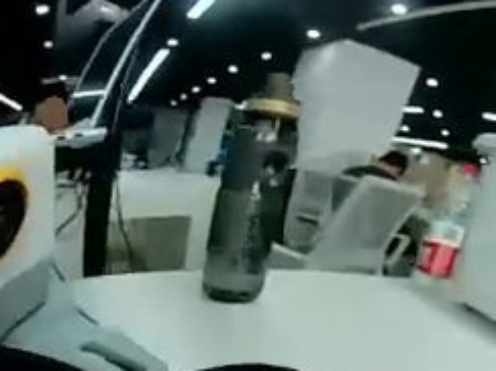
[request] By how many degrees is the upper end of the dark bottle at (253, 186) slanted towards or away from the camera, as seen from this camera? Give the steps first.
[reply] Ends: upper (285, 74); lower (233, 301)
Axis, lower to upper (right, down, forward): x=0.16, y=-0.99, z=0.00
Result: 0°
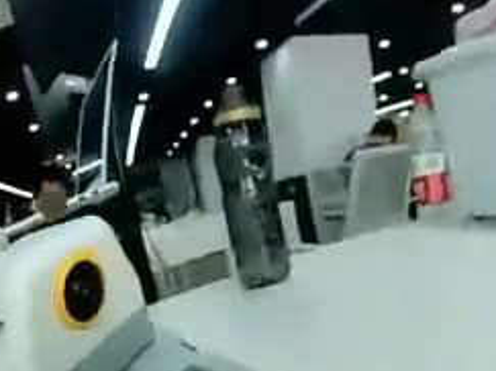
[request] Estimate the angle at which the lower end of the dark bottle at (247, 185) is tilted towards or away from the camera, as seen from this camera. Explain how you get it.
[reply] Ends: lower (266, 285); upper (235, 85)
Axis, upper to lower (right, down, forward): x=0.18, y=0.98, z=-0.06
Result: towards by 4°
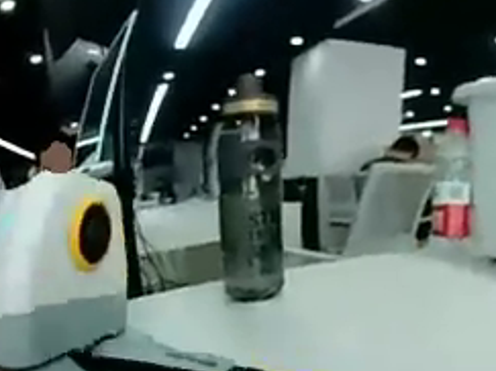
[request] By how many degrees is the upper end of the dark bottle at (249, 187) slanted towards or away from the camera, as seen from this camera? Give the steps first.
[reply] Ends: upper (252, 76); lower (256, 300)
Axis, lower to upper (right, down, forward): x=-0.06, y=-1.00, z=0.04
Result: away by 2°
